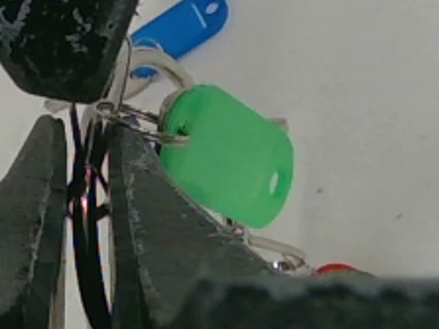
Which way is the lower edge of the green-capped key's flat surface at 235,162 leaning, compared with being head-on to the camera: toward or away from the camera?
Away
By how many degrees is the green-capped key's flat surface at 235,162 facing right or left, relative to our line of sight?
Right by 51 degrees
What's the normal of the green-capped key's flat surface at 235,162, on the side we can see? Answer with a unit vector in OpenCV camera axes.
(0.76, 0.17, -0.63)
